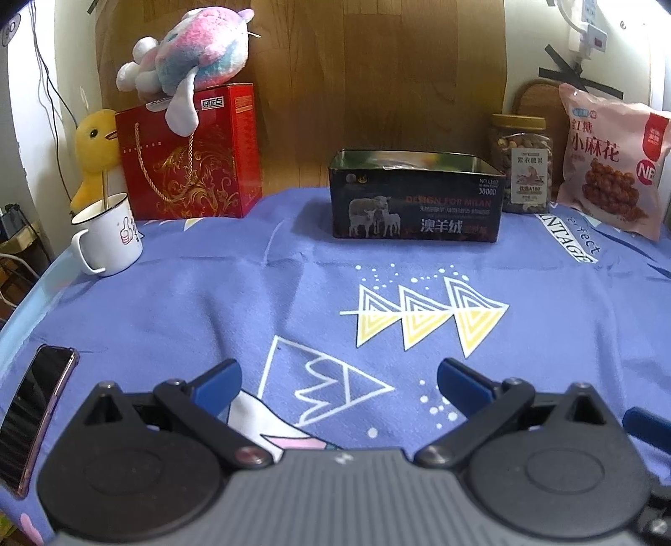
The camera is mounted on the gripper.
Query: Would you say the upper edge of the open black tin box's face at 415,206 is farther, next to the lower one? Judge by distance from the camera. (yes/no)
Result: No.
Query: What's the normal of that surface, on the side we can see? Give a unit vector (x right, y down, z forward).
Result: [-0.10, 0.53, -0.84]
